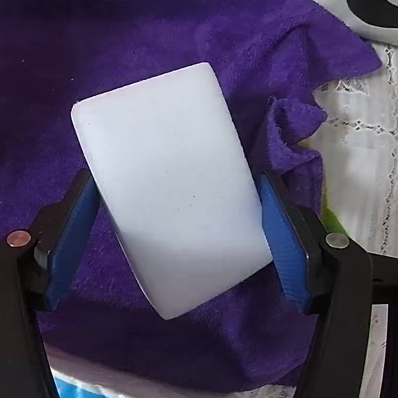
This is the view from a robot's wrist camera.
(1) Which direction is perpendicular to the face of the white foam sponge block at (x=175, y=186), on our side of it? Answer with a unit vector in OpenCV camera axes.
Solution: [0.24, 0.14, -0.96]
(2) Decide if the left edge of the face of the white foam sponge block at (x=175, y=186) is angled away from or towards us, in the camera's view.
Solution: Towards
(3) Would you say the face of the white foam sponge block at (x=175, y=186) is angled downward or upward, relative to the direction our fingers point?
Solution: Up
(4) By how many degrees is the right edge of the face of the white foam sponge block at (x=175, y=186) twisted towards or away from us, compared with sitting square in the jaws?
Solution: Away by 10°
